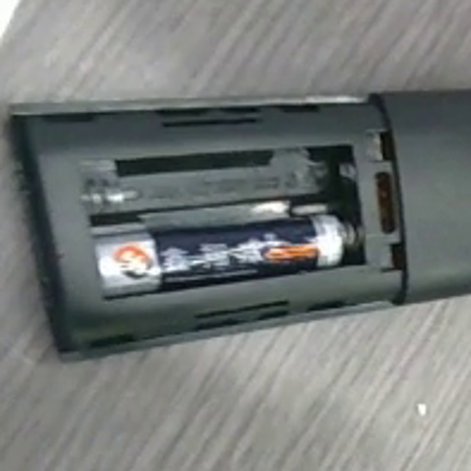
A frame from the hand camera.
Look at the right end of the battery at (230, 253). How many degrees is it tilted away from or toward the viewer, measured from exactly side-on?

16° away

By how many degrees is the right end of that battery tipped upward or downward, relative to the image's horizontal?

8° up

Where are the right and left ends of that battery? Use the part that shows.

(355, 237) and (97, 271)

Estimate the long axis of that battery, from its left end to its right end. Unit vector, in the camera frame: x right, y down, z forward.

x=0.95, y=-0.14, z=0.28

